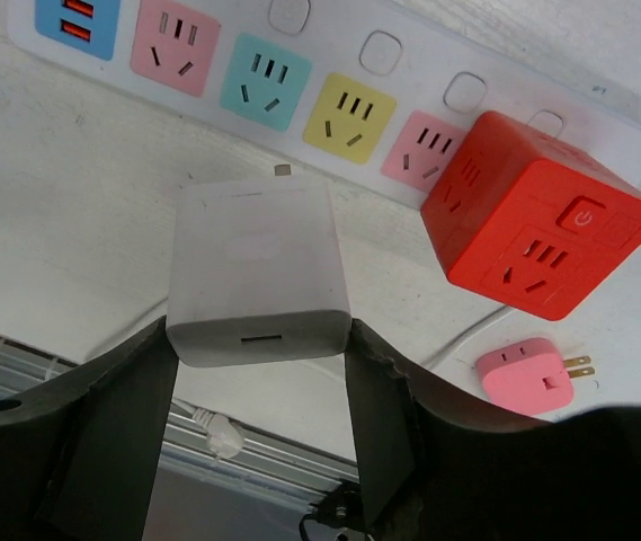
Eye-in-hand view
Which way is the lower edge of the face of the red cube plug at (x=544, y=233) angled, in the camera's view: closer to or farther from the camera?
Farther
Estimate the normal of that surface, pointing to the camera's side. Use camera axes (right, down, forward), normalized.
x=-0.02, y=0.57, z=-0.82
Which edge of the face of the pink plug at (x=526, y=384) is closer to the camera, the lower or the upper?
Upper
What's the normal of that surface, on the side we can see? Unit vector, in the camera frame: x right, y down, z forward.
x=0.00, y=0.55, z=-0.83
